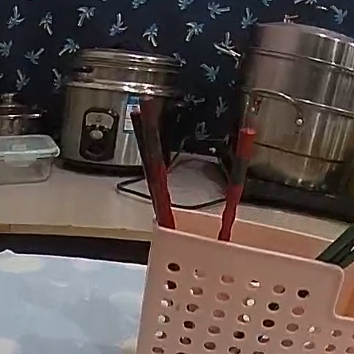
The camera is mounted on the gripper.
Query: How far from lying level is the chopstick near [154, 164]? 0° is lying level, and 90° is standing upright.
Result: 67 degrees
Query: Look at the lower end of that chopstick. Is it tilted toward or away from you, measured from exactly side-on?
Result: Away from me
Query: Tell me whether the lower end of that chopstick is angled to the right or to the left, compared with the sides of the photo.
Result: To the right
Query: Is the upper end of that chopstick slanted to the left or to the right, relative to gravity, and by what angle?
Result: To the left by 18 degrees
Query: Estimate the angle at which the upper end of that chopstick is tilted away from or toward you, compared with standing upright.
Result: Toward me by 16 degrees
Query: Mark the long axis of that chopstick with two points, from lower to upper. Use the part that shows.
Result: [168, 230] and [140, 98]
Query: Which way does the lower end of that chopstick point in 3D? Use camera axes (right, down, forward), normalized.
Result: x=0.15, y=0.86, z=0.48
